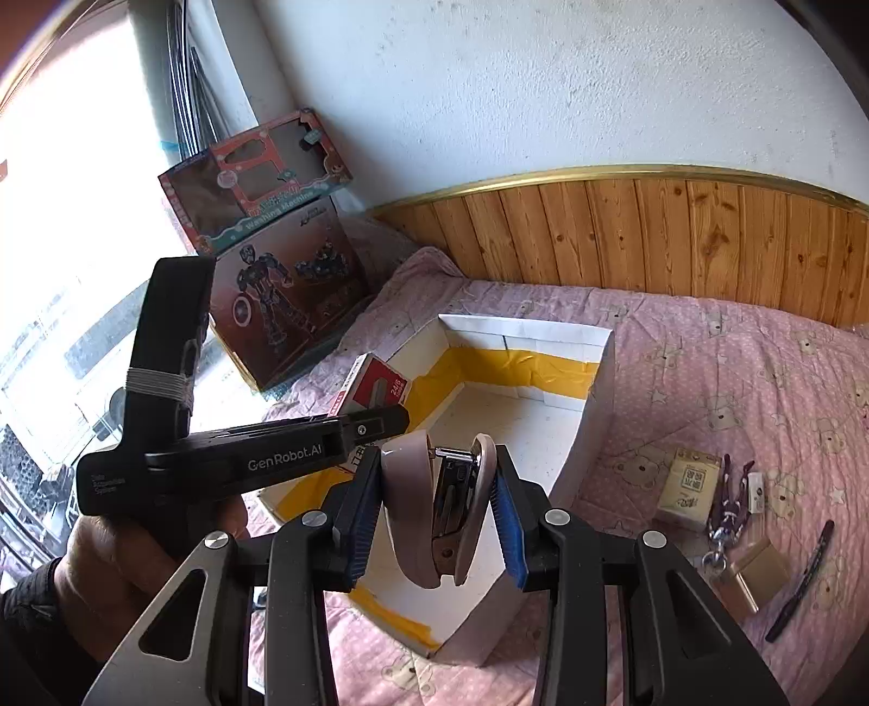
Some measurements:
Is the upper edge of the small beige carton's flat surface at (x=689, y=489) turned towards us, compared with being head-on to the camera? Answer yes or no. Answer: No
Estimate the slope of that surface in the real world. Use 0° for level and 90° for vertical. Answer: 2°
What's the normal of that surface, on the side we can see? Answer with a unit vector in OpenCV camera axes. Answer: (-0.36, -0.77, -0.53)
